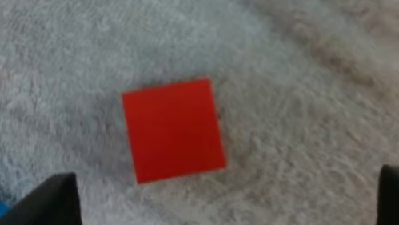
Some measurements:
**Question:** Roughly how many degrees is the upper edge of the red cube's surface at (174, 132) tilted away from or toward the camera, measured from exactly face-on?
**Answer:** toward by 3 degrees

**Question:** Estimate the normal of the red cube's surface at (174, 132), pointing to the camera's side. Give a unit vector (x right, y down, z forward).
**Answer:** (0.04, 0.01, -1.00)

